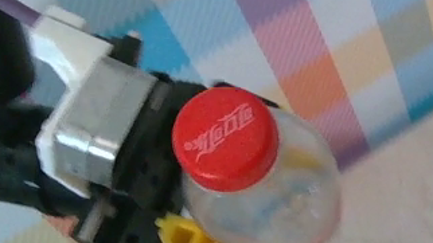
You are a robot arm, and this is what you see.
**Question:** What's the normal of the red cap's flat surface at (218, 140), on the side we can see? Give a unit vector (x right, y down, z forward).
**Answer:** [-0.51, -0.27, -0.82]

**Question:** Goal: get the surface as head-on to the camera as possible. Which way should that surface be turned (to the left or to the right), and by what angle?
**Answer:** Turn it 31° to the right.

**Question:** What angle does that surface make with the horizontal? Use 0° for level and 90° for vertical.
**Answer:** 32°.

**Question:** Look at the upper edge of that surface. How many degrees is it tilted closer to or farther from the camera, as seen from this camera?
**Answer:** 16° farther from the camera.

